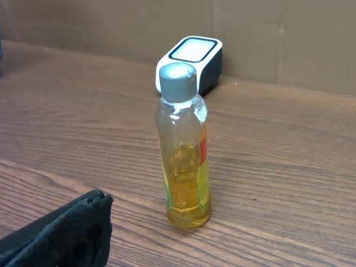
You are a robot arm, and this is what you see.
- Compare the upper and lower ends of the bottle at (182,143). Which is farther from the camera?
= Lower
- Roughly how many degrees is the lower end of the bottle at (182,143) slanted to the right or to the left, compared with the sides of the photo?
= 6 deg right
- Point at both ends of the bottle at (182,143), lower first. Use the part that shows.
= (191,227) and (174,62)
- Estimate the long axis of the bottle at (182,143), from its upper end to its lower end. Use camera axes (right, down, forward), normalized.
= x=0.10, y=0.89, z=0.43
